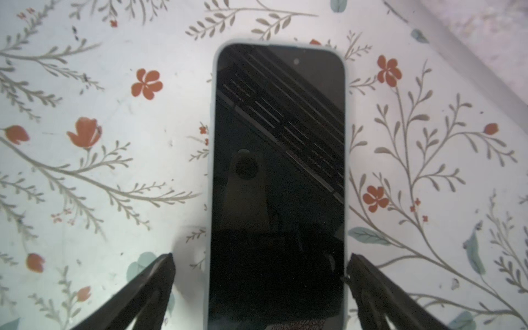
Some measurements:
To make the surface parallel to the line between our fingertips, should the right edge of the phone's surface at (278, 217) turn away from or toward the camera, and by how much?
turn it 5 degrees toward the camera
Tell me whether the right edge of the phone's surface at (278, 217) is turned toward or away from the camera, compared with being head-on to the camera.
away from the camera
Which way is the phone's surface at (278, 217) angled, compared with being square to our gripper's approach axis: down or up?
up
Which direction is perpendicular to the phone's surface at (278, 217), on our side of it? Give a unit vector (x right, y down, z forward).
(0.11, -0.01, -0.99)
